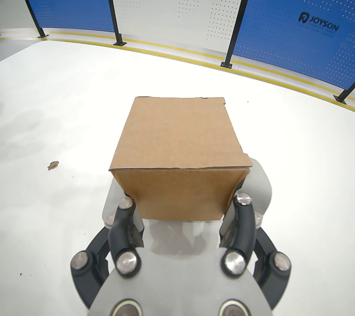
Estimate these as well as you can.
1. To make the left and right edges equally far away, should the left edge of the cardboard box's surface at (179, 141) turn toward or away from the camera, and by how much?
Turn it 2 degrees toward the camera.
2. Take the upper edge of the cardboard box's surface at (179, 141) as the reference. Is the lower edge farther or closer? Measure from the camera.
Closer.
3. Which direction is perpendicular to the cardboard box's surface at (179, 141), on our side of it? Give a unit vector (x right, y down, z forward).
[-0.04, -0.65, -0.76]
